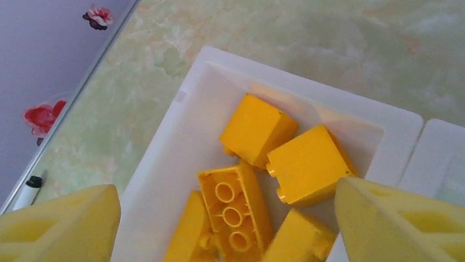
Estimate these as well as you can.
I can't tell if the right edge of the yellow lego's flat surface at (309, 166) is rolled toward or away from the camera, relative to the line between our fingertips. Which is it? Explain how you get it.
Normal (right, down, forward): [-0.51, -0.22, -0.83]
Line between the fingertips: [1.00, -0.03, 0.02]
Result: Toward.
